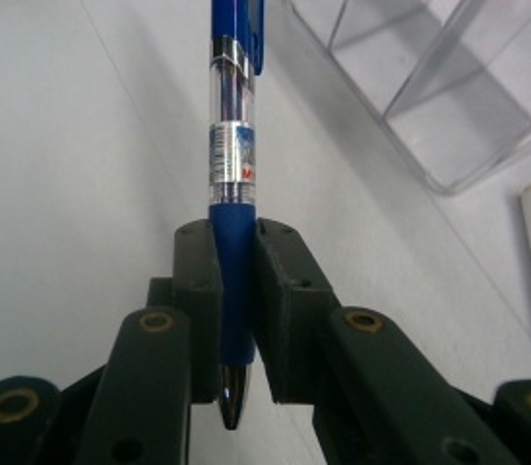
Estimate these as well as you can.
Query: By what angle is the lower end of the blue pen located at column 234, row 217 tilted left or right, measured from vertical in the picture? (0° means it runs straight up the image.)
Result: 1° right
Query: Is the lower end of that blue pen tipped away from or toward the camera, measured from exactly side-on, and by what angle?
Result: 1° away
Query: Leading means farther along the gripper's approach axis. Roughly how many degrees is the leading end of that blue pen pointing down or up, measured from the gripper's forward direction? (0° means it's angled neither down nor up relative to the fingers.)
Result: 75° up
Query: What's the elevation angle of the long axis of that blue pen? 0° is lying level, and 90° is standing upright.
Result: 21°
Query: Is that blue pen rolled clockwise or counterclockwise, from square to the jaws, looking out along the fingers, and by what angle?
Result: 1° counterclockwise
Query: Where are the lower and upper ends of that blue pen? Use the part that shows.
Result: column 236, row 429 and column 231, row 0
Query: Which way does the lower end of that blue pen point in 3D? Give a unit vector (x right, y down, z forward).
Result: (0.01, 1.00, 0.05)
